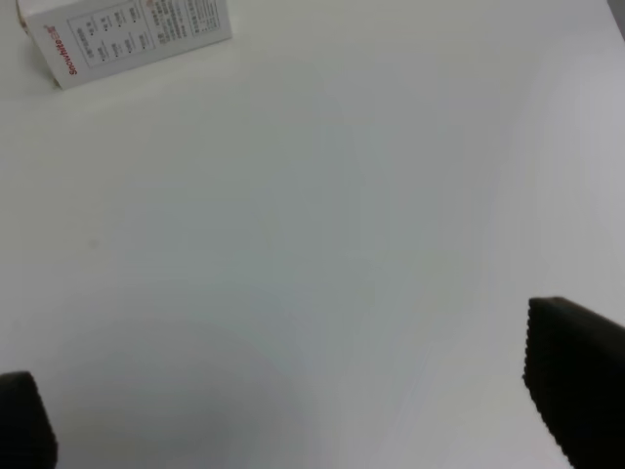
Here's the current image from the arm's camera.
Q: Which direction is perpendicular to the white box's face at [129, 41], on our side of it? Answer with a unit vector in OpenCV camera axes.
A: x=0.43, y=0.78, z=-0.45
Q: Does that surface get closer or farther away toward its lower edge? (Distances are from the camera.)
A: farther away
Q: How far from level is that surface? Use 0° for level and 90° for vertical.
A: 86°
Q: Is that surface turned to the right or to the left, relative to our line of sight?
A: right
